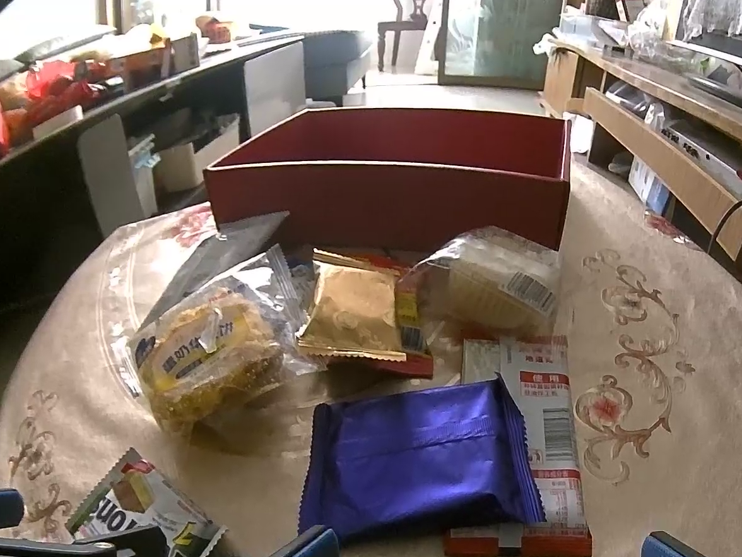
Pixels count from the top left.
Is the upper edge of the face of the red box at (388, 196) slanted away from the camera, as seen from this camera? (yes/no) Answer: no
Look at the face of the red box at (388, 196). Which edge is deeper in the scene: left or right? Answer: left
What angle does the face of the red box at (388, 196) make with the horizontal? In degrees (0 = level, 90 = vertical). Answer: 87 degrees
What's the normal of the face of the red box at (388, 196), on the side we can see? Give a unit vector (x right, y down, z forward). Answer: (-0.34, 0.52, -0.78)
